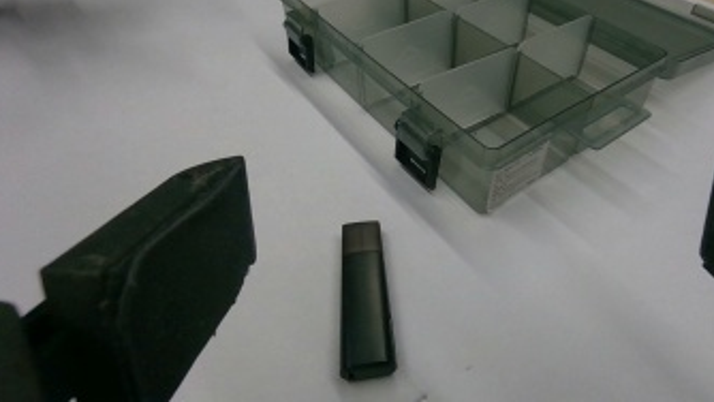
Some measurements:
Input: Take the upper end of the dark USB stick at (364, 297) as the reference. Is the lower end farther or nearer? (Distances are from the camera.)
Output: nearer
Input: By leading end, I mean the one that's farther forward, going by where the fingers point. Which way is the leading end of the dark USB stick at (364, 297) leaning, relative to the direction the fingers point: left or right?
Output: left
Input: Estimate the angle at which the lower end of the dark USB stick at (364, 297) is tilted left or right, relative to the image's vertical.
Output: 5° right
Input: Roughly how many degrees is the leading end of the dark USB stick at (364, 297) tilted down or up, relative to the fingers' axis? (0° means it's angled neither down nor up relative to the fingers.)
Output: 23° up
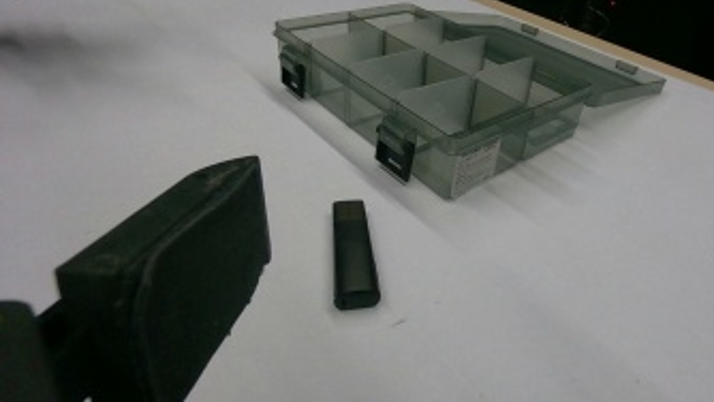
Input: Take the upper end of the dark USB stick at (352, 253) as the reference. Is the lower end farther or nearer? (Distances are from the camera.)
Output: nearer
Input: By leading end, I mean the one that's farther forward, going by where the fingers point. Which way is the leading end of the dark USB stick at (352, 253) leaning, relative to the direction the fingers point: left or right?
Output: left
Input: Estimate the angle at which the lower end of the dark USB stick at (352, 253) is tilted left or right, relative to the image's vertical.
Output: 6° right
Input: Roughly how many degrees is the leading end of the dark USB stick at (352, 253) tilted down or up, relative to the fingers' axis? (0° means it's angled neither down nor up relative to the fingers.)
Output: 14° up
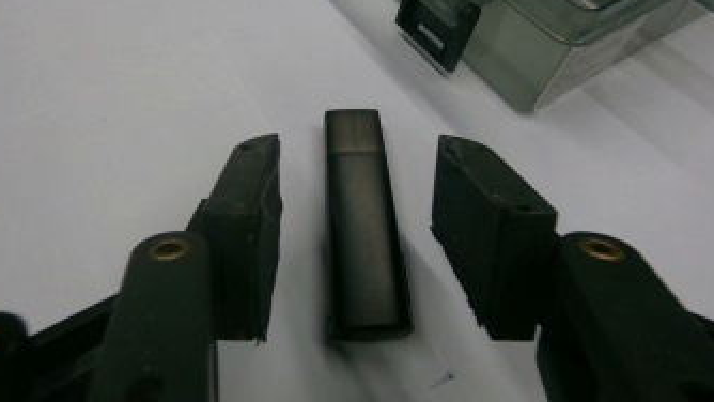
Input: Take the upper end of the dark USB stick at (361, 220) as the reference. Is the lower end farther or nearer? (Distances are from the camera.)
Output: nearer
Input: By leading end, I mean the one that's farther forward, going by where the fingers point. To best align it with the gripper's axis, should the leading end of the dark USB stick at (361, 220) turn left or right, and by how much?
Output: turn it 3° right
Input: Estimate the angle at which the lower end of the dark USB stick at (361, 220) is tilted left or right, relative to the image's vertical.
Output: 6° right
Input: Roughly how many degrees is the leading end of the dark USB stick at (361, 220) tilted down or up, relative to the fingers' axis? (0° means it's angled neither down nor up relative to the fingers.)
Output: 36° up
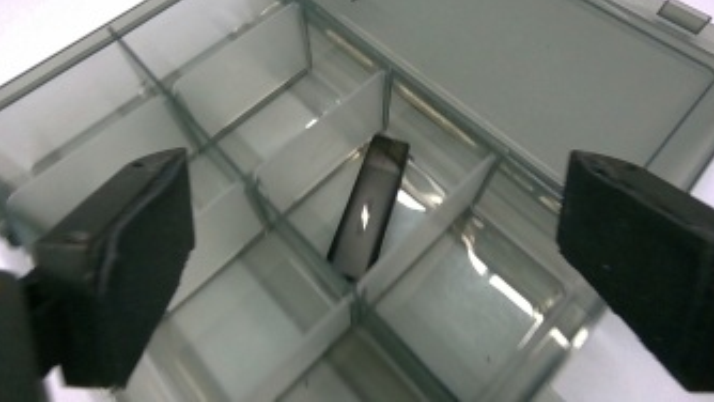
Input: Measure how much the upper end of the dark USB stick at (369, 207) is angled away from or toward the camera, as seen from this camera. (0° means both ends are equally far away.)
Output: 20° away from the camera
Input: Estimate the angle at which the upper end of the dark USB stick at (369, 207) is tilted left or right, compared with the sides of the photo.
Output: 20° right
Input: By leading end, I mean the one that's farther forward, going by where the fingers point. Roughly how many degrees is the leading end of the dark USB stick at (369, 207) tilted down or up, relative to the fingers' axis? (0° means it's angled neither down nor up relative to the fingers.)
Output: 45° up
